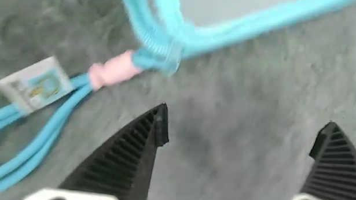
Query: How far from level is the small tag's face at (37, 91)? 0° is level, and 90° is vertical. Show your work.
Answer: Normal (right, down, forward): x=0.31, y=0.31, z=-0.90
Up: x=0.29, y=0.10, z=-0.95
Result: 13 degrees.
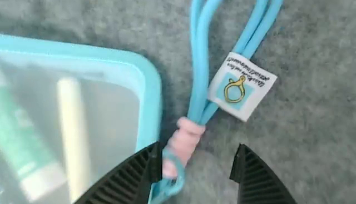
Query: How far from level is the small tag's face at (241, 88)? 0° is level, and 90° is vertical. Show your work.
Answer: Normal (right, down, forward): x=-0.11, y=0.09, z=-0.99
Up: x=-0.10, y=0.06, z=-0.99
Result: 2 degrees.
